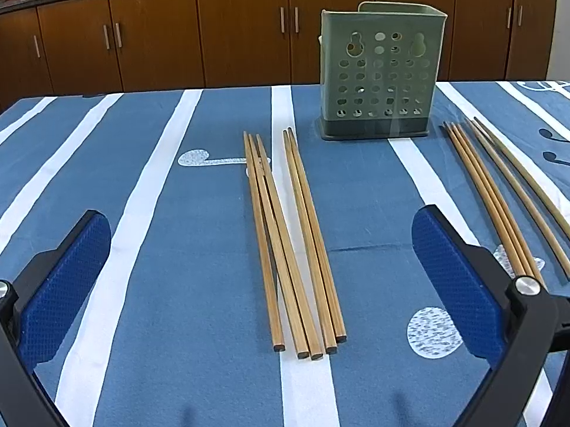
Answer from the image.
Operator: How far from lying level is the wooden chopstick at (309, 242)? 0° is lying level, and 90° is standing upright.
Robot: 0°
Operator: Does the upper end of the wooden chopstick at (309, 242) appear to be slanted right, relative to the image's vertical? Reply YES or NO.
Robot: NO
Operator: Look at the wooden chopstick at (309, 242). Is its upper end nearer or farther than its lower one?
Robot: farther
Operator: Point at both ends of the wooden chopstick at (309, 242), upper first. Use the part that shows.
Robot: (284, 130) and (332, 353)
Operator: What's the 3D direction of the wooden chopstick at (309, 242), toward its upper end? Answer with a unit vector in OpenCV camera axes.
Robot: [-0.10, -0.66, 0.75]
